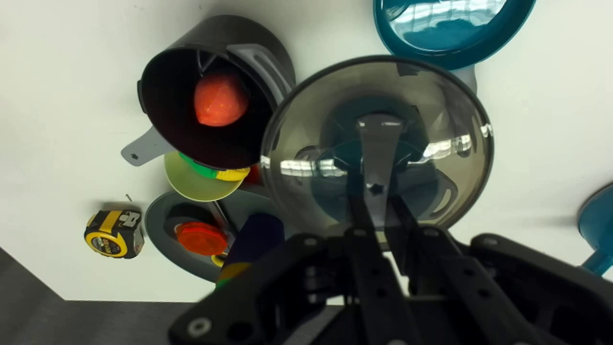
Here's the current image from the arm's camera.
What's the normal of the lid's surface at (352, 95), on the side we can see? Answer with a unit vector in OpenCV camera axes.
(-0.08, 0.36, -0.93)
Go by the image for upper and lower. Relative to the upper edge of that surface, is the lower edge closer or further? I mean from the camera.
Further.
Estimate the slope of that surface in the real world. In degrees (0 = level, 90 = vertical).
20°.
